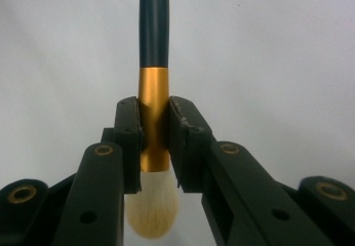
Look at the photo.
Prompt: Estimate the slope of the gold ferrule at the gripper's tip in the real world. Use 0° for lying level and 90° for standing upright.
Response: 29°

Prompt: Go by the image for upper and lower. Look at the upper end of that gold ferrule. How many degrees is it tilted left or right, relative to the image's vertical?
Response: 2° left

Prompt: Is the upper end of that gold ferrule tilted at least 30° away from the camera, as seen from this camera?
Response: No

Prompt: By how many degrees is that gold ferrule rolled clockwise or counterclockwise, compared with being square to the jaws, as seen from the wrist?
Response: 3° counterclockwise

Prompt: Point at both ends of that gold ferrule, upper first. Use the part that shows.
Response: <153, 67> and <156, 171>

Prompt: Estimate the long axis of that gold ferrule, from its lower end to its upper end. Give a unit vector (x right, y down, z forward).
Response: (0.00, -0.95, -0.31)

